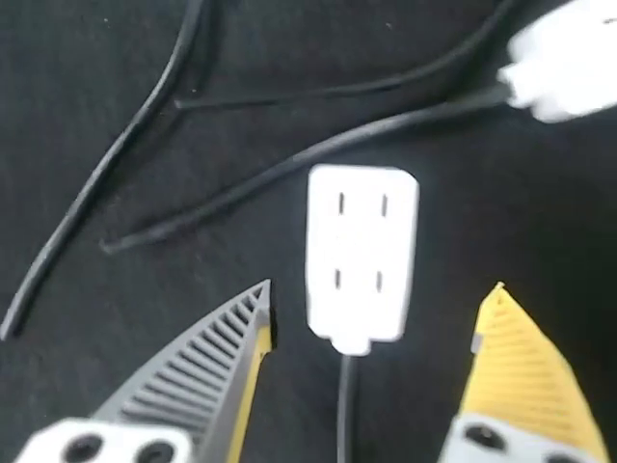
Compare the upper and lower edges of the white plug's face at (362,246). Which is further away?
Lower.

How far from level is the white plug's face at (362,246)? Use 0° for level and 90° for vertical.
4 degrees.

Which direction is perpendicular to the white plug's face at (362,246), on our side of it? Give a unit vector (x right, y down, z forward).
(-0.01, 0.18, -0.98)

